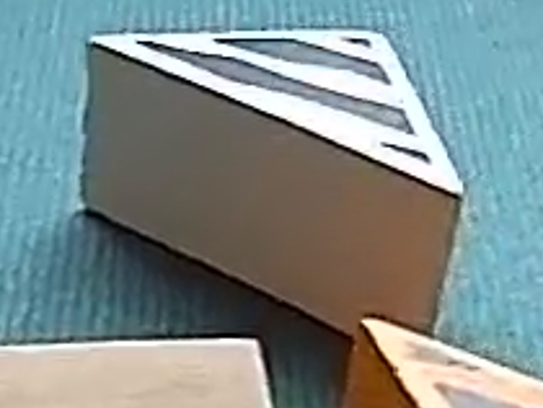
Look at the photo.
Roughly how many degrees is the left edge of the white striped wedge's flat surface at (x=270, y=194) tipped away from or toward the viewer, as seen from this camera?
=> Away from the viewer by 37 degrees
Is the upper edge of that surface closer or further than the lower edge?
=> Closer
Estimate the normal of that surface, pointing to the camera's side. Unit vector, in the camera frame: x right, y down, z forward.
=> [-0.54, 0.43, -0.72]
